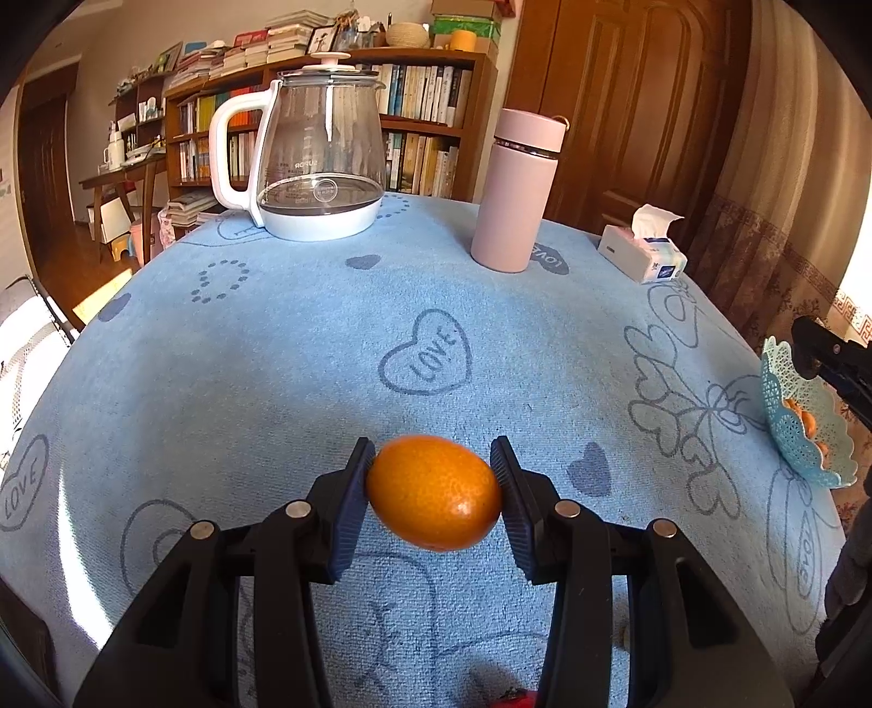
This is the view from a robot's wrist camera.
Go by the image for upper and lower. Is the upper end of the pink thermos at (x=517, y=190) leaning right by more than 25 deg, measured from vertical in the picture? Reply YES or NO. NO
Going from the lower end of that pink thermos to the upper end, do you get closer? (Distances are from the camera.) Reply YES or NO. YES
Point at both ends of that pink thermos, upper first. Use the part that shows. (x=536, y=109) and (x=496, y=272)
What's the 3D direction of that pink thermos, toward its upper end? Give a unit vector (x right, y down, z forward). x=0.14, y=-0.72, z=-0.68
